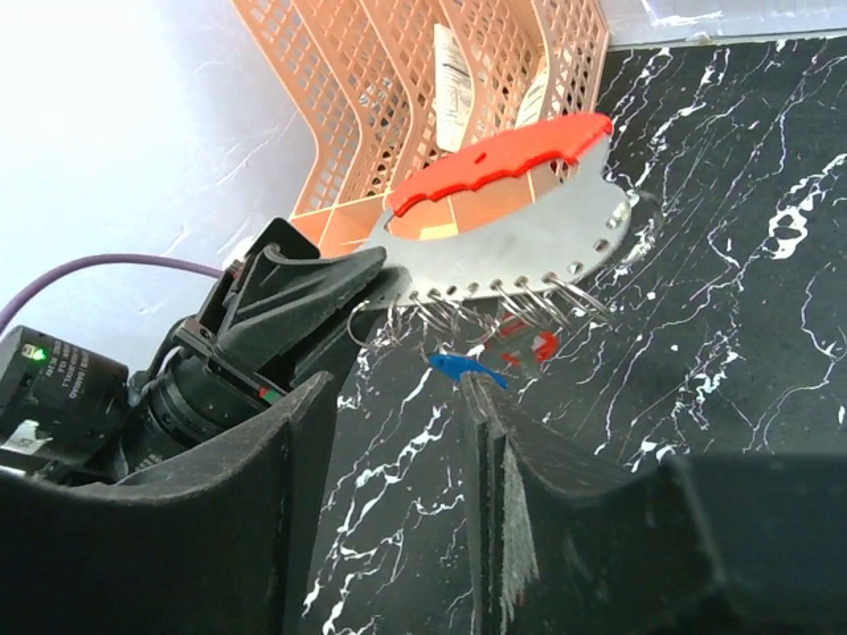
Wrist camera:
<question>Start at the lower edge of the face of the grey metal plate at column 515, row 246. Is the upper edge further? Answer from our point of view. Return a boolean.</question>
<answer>true</answer>
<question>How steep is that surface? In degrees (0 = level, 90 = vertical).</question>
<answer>8°</answer>
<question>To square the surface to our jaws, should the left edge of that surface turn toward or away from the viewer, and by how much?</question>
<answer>turn it toward the viewer by 41°</answer>
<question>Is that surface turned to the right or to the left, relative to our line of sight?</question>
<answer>left</answer>
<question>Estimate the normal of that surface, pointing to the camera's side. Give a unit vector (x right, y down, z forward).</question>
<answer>x=-0.63, y=-0.53, z=-0.57</answer>
